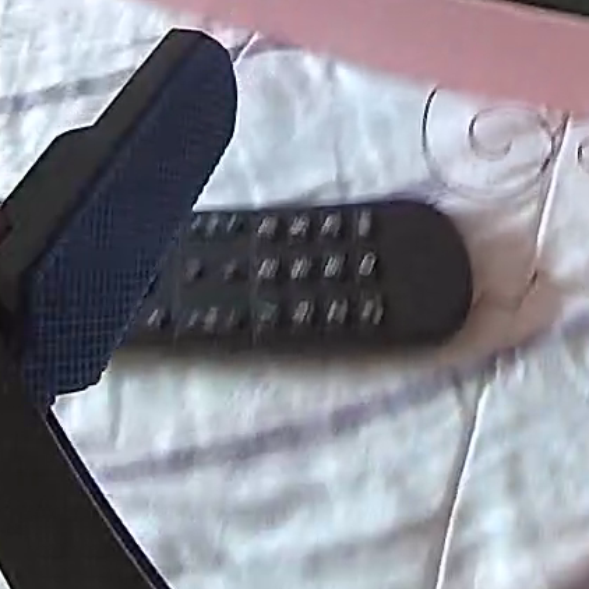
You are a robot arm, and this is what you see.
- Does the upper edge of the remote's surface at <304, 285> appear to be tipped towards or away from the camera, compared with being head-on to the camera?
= away from the camera
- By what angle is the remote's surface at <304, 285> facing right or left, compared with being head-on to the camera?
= 10° left
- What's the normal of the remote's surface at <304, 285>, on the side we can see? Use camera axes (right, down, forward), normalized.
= [-0.17, -0.37, -0.91]
